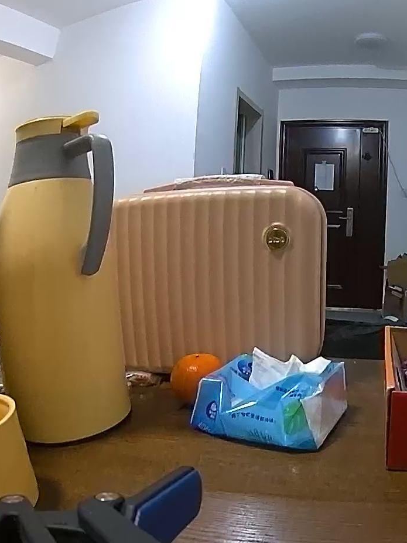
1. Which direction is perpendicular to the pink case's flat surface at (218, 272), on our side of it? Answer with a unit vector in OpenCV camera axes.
[-0.33, 0.10, -0.94]
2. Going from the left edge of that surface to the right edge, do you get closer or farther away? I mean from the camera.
closer
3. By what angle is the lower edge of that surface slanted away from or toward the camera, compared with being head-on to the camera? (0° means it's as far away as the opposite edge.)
away from the camera by 6 degrees
